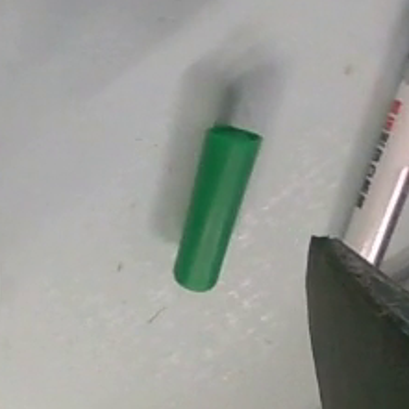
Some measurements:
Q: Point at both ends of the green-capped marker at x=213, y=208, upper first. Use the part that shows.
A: x=236, y=127 and x=189, y=289
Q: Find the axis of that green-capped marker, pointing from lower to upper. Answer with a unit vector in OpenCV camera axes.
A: (0.24, -0.84, -0.49)
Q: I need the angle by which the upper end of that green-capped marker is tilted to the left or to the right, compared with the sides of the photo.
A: Right by 16°
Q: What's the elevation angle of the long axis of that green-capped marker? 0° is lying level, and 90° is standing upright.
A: 3°
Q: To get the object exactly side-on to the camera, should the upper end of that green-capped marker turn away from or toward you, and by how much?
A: Turn it away from me by 30°
